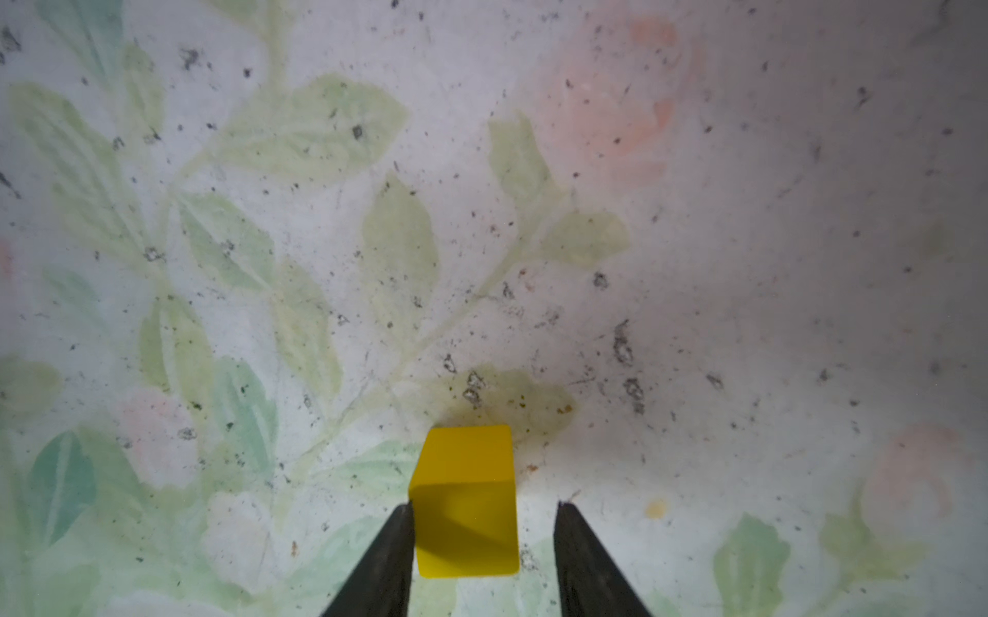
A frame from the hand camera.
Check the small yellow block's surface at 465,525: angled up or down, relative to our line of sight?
down
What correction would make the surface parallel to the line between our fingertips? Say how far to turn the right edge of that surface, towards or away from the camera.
turn it away from the camera by 1°
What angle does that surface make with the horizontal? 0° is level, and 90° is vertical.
5°
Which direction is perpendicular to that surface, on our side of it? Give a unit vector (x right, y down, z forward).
x=0.02, y=0.10, z=-0.99
